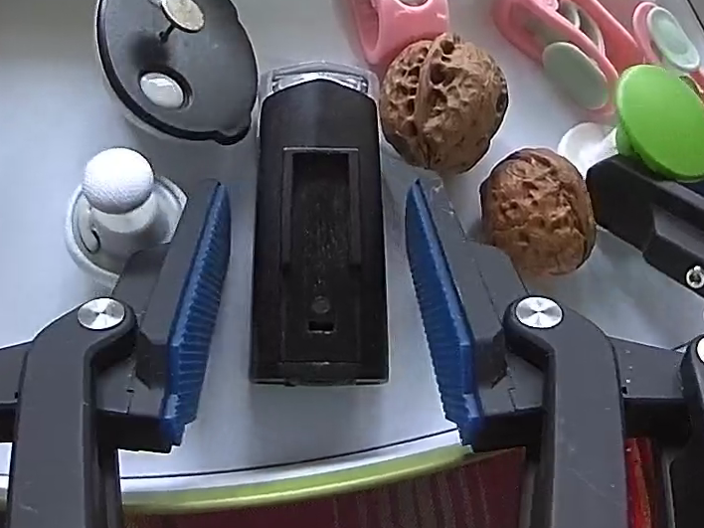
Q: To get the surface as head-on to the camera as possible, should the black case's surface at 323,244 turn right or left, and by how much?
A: turn it left by 7 deg
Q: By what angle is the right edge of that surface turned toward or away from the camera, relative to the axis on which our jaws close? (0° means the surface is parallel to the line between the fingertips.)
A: away from the camera by 5 deg
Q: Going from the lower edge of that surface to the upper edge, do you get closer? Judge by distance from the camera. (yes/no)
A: no
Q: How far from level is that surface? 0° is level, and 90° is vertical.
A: 6 deg
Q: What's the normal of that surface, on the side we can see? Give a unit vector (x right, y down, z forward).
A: [0.15, -0.22, -0.96]
